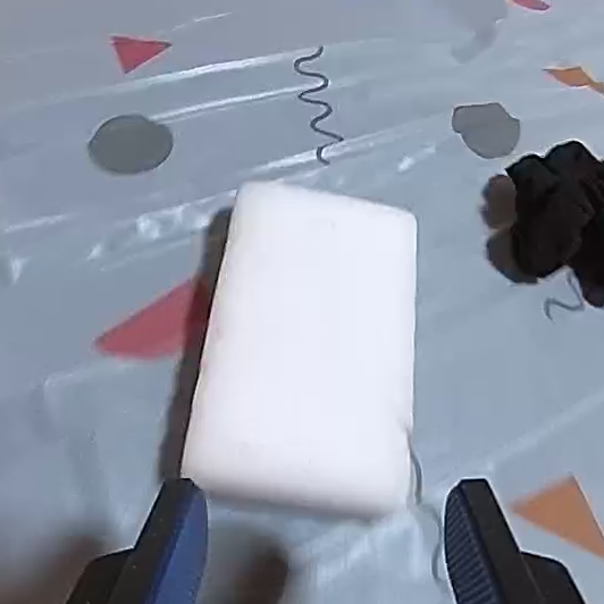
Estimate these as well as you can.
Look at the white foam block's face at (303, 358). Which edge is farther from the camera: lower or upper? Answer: upper
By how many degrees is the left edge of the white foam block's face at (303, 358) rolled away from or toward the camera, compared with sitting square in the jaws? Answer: 10 degrees toward
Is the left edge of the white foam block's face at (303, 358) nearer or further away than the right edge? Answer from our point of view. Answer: nearer
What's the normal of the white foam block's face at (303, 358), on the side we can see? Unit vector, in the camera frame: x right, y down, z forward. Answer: [0.16, -0.50, -0.85]
